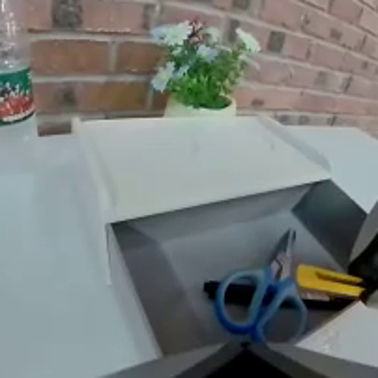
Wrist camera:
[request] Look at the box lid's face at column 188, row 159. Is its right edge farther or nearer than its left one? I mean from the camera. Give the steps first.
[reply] Normal (right, down, forward): (0.16, -0.80, -0.58)
Result: farther
